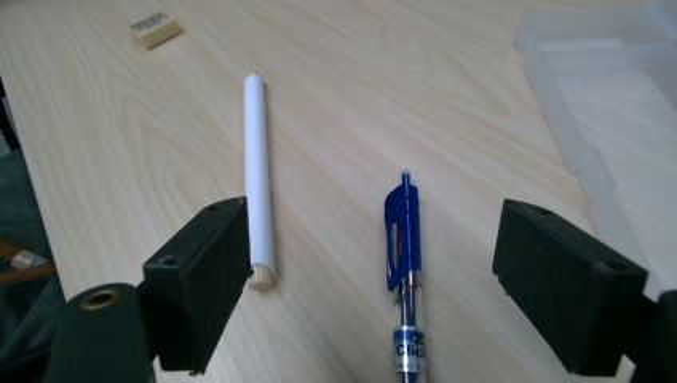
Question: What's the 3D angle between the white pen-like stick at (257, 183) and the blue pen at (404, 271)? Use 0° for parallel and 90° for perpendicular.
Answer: 13°

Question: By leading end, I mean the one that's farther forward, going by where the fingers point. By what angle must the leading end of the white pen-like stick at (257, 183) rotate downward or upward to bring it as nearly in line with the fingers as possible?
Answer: Turn it downward by 36°

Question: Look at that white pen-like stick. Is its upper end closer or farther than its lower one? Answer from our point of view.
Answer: Farther

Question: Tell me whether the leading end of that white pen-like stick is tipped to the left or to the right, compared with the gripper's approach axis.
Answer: To the left

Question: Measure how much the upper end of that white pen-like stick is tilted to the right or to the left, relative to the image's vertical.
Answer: To the left by 3°

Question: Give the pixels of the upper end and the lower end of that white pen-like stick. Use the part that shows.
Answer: (252, 74) and (263, 290)

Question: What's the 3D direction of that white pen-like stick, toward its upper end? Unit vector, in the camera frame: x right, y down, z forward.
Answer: x=-0.18, y=-0.80, z=0.58

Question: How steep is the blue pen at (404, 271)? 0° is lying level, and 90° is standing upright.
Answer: 2°

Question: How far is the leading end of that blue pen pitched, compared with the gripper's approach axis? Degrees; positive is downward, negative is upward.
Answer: -40

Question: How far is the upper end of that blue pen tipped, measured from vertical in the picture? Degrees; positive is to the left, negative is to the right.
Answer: 3

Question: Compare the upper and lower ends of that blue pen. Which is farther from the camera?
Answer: The upper end

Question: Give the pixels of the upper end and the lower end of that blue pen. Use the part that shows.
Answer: (399, 173) and (410, 382)

